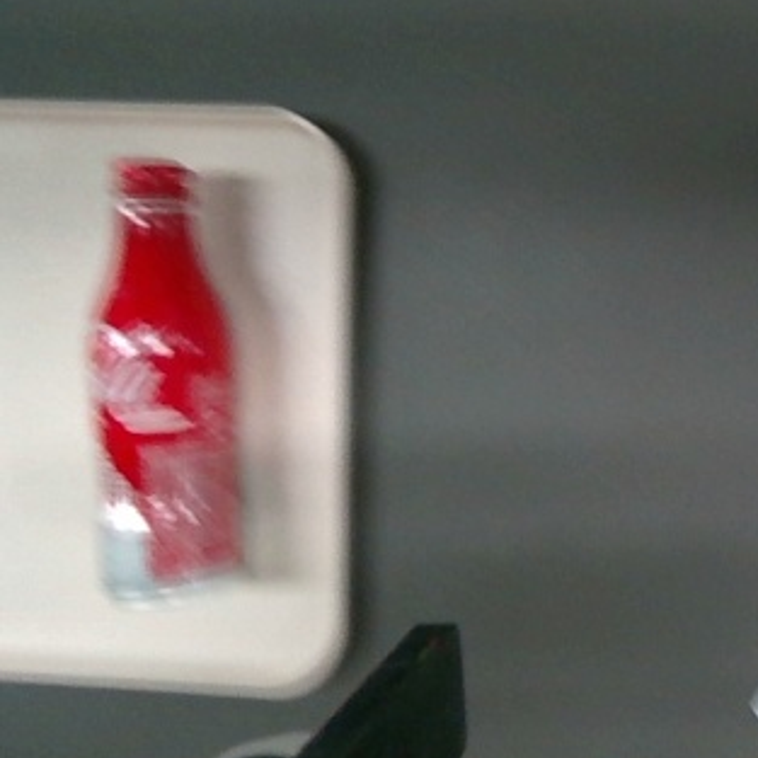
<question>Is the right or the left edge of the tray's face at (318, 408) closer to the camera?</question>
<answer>Right</answer>
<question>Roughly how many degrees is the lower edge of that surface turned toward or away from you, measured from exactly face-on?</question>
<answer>Away by 7 deg</answer>
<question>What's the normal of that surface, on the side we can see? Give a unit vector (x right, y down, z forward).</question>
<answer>(-0.45, 0.07, -0.89)</answer>
